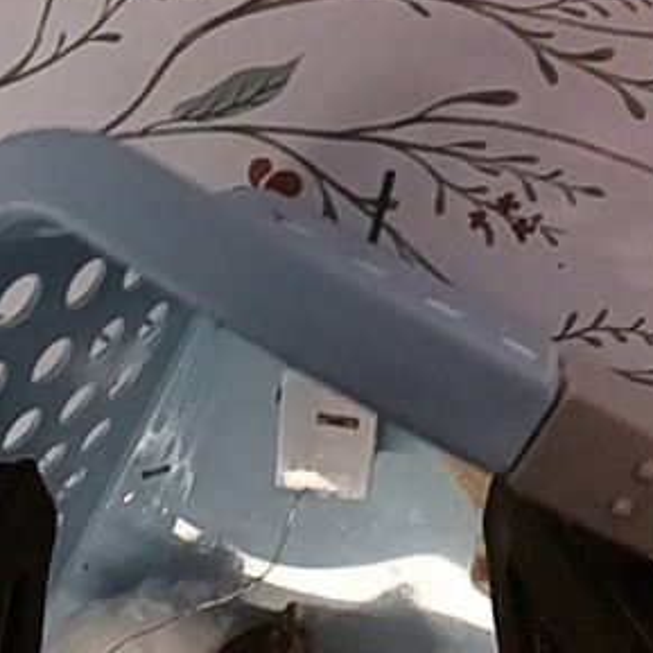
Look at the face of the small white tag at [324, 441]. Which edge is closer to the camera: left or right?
right
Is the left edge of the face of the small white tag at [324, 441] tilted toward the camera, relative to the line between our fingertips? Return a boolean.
false
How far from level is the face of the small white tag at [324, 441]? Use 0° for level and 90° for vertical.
6°
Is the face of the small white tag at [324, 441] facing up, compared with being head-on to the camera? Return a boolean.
false
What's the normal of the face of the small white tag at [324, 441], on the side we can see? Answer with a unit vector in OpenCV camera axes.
x=-0.26, y=0.35, z=-0.90
